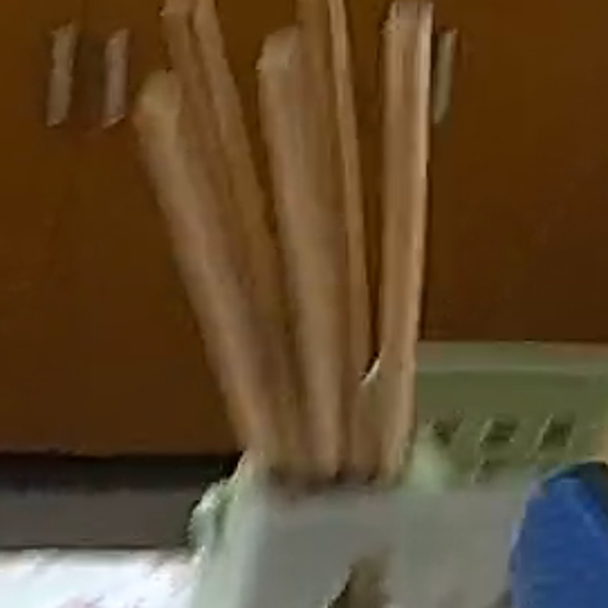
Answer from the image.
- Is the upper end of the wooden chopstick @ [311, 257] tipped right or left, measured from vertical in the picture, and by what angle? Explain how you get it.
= Ends: upper [283, 31]; lower [333, 483]
Result: left by 6°
